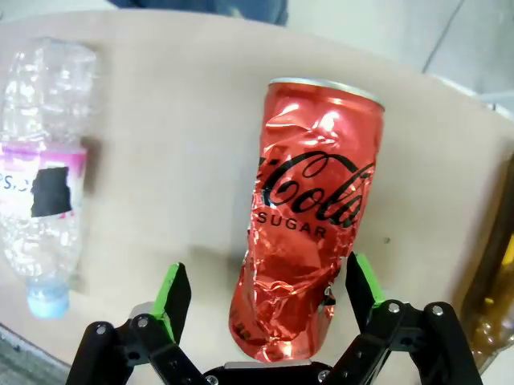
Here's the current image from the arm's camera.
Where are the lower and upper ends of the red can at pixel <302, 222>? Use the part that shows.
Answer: <272, 363> and <325, 80>
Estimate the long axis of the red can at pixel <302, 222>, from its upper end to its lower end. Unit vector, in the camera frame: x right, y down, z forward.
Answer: x=-0.13, y=0.97, z=0.21
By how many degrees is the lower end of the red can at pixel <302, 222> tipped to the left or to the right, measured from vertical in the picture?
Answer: 11 deg left
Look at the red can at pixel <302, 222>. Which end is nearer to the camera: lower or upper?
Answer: upper
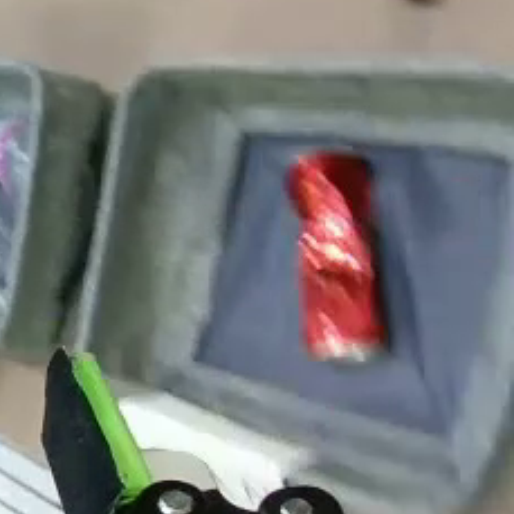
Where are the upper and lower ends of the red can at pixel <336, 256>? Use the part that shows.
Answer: <325, 151> and <342, 362>
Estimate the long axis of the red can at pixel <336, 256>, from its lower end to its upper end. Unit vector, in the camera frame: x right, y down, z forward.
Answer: x=-0.07, y=-0.97, z=0.23
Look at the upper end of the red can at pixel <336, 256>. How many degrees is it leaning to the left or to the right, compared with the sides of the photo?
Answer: 5 deg left
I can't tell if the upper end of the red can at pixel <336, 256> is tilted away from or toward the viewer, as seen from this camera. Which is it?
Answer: away
